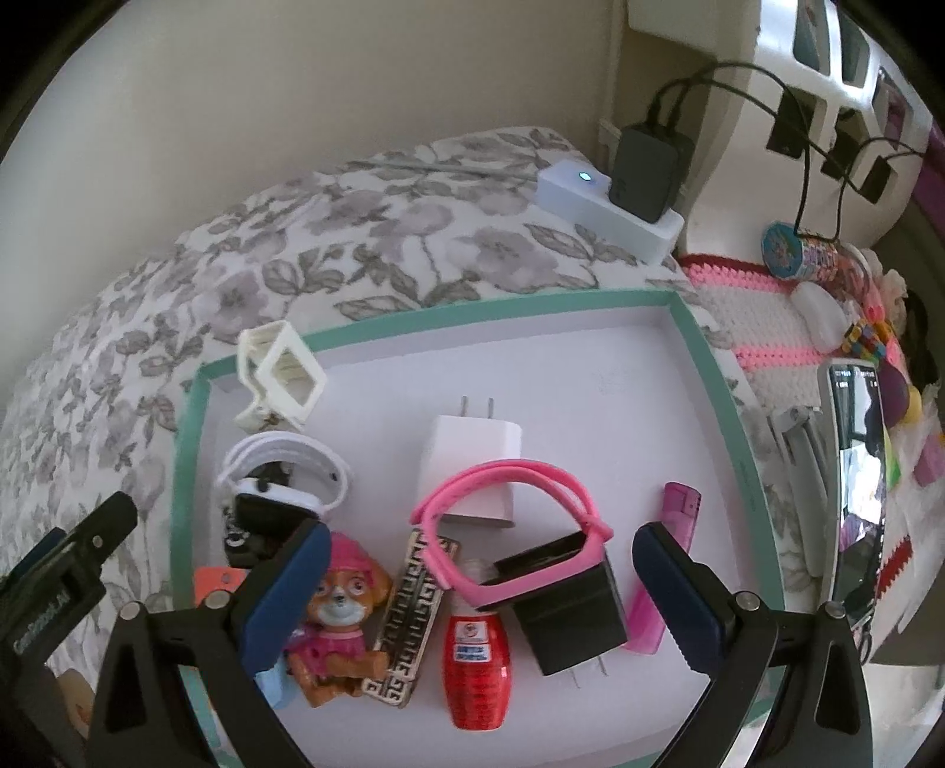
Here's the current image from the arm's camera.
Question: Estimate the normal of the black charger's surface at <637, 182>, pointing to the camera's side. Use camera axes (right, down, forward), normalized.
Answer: [-0.65, 0.70, -0.30]

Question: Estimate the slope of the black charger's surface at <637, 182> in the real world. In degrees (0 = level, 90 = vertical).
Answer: 88°

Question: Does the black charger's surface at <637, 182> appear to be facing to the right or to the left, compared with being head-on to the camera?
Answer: left

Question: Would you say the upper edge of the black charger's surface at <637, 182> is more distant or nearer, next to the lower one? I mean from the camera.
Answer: nearer

